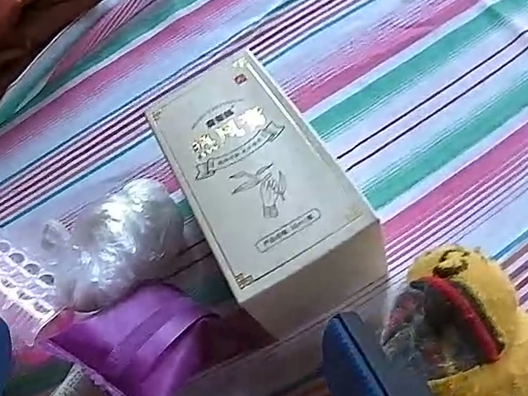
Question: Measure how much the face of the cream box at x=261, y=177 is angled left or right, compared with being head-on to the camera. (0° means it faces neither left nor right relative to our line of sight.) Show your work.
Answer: Normal (right, down, forward): x=-0.27, y=-0.46, z=-0.85
Result: Left by 18°.

